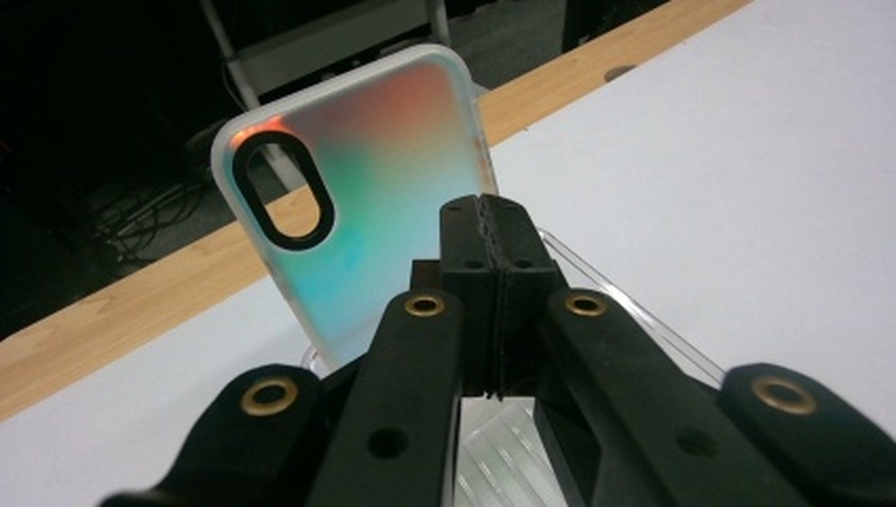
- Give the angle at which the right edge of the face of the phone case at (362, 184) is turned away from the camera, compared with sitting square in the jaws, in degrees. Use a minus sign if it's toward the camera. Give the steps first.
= Normal (right, down, forward): (0.52, 0.40, -0.75)
Line between the fingertips: (1.00, 0.01, 0.00)
Result: 32
